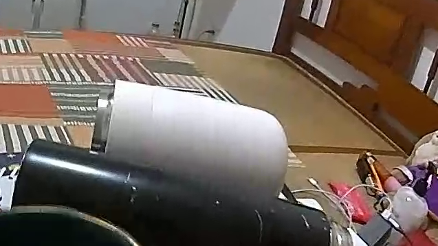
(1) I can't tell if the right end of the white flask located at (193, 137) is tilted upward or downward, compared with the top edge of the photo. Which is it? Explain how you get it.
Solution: Ends: right (287, 167); left (96, 112)
Result: down
